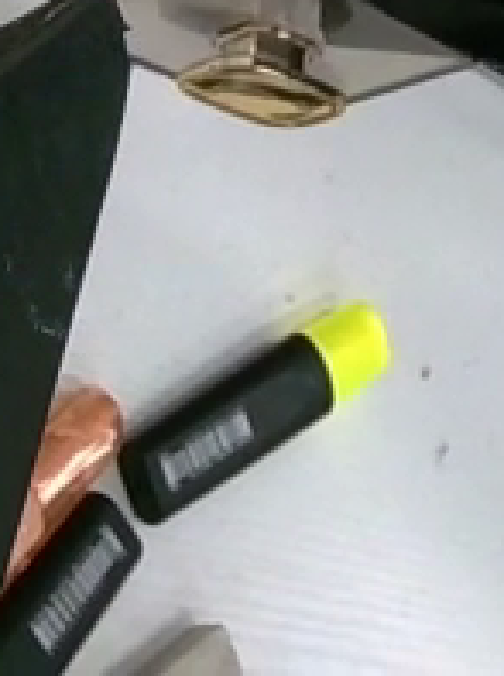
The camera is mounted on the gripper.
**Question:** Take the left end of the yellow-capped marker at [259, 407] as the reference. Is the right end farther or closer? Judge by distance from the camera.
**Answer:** farther

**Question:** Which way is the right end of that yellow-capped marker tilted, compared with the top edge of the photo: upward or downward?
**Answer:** upward

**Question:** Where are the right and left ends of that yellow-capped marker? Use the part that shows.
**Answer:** [385, 328] and [124, 490]

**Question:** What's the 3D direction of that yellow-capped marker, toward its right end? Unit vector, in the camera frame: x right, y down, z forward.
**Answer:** (0.68, -0.35, 0.65)

